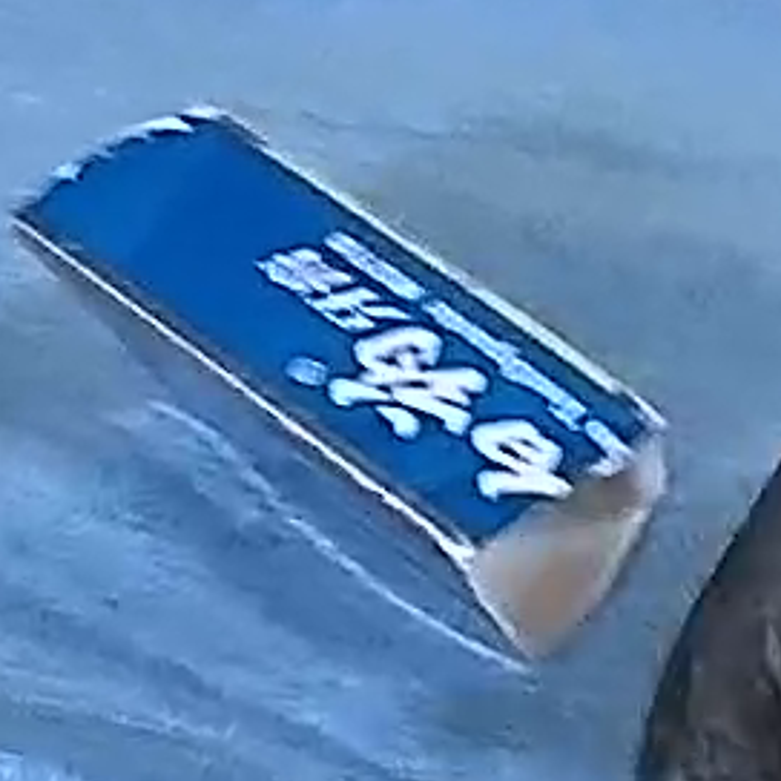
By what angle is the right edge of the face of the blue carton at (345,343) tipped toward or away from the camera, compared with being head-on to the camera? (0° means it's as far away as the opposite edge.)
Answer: Away by 6 deg
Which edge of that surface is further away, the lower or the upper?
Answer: Upper
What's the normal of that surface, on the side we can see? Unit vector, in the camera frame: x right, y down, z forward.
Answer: [0.09, -0.67, -0.74]
